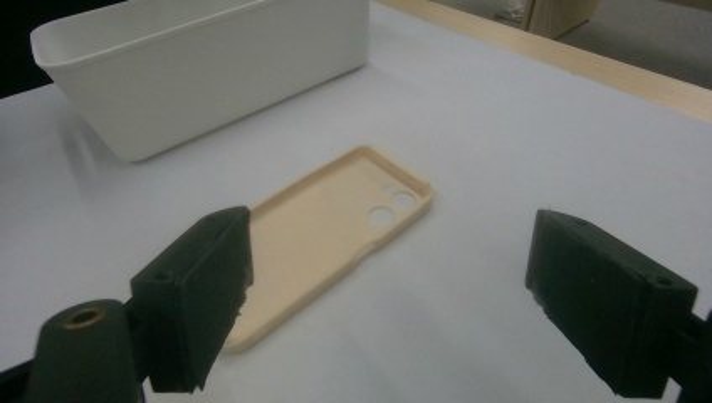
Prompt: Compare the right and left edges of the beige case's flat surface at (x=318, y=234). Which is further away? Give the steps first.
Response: Normal (right, down, forward): x=-0.08, y=-0.66, z=-0.74
Result: The left edge

